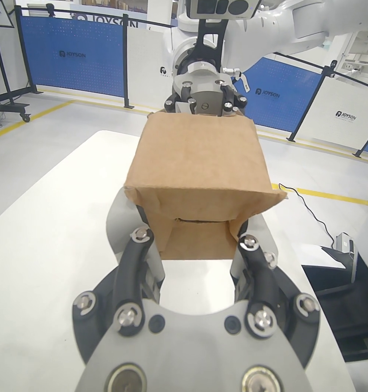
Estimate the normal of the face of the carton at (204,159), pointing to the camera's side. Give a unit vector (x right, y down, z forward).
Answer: [-0.02, -0.56, -0.83]
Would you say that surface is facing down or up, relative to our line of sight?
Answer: Up.
